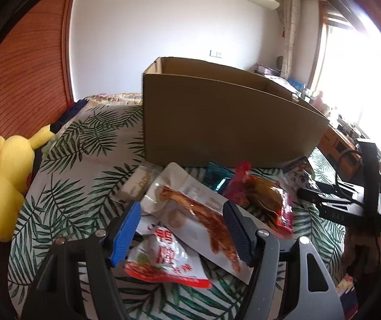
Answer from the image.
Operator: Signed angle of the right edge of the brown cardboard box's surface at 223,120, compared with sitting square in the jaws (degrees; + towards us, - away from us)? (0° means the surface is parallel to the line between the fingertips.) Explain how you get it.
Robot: Normal (right, down, forward): [0.12, 0.71, -0.70]
Line between the fingertips: [1.00, 0.01, 0.06]
Result: -4
